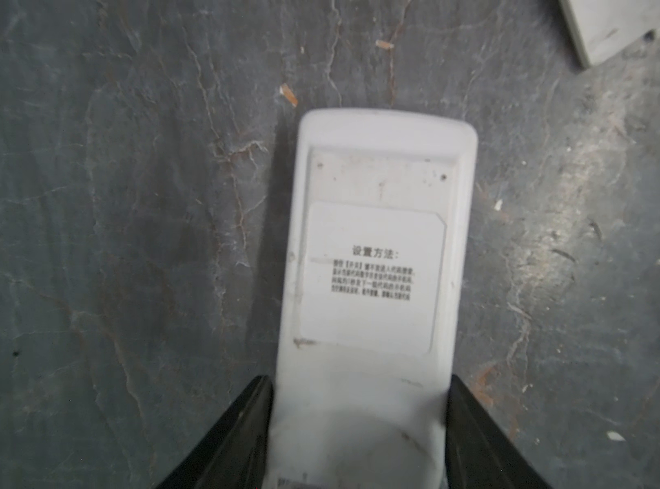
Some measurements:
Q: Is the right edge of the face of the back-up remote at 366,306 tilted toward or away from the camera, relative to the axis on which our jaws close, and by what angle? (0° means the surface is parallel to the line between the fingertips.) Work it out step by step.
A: Normal (right, down, forward): x=-0.15, y=0.04, z=-0.99
Line between the fingertips: x=1.00, y=0.00, z=-0.07
Result: 5° toward the camera
